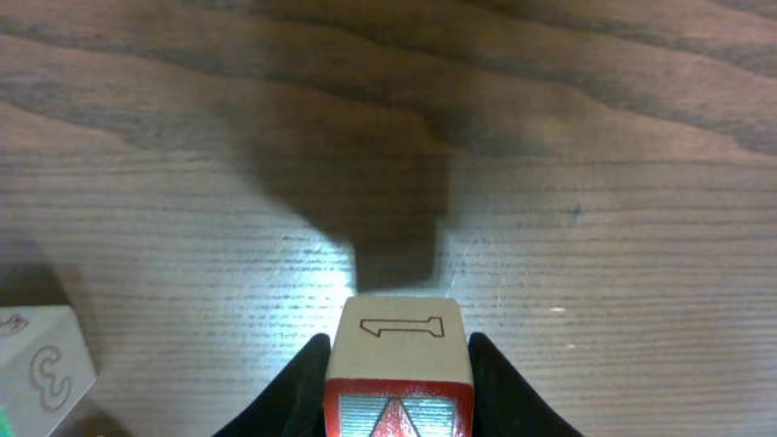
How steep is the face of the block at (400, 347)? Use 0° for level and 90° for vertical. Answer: 88°
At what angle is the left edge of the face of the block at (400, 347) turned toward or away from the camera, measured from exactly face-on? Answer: 3° toward
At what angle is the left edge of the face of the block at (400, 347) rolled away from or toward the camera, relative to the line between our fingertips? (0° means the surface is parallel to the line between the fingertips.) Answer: 1° toward
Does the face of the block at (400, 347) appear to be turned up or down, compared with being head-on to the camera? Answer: Up
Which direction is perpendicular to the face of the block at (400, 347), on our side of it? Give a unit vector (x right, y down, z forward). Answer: x=0.02, y=-0.92, z=-0.40
